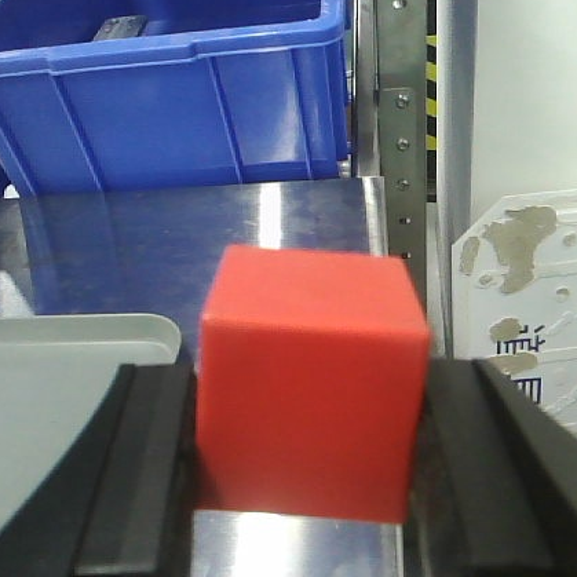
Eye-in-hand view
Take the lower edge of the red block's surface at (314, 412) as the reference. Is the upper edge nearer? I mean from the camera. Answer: yes
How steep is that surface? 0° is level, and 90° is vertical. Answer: 84°
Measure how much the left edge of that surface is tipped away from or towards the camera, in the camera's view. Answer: 3° towards the camera
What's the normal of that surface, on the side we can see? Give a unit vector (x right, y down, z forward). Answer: (0.01, 0.51, -0.86)
